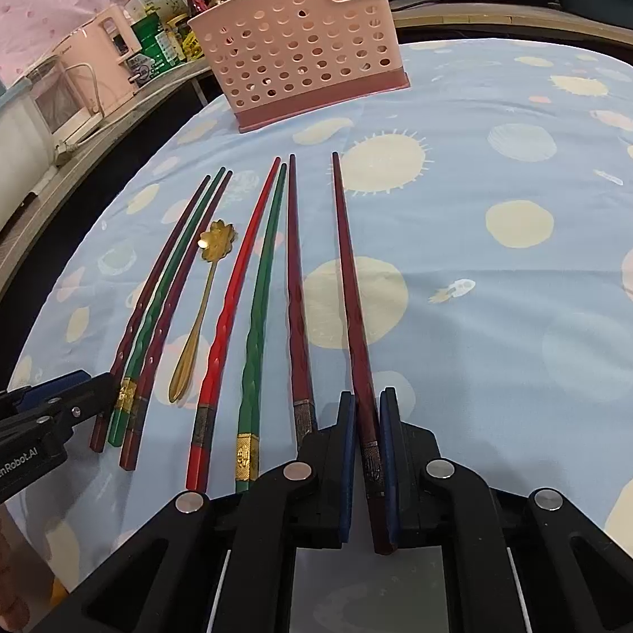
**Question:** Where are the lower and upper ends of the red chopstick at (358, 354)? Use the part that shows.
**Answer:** (384, 554) and (335, 152)

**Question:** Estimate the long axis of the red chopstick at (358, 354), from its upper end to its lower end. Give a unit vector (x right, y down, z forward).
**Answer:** x=0.03, y=0.81, z=-0.59

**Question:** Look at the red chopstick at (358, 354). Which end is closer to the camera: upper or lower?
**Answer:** lower

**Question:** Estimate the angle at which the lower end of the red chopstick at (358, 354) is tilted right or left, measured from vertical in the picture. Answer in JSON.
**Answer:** {"direction": "right", "degrees": 7}

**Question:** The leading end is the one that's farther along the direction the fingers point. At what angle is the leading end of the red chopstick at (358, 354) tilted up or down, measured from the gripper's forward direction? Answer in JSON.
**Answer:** {"direction": "up", "degrees": 40}

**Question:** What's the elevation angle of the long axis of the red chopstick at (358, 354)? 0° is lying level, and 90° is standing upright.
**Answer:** 1 degree

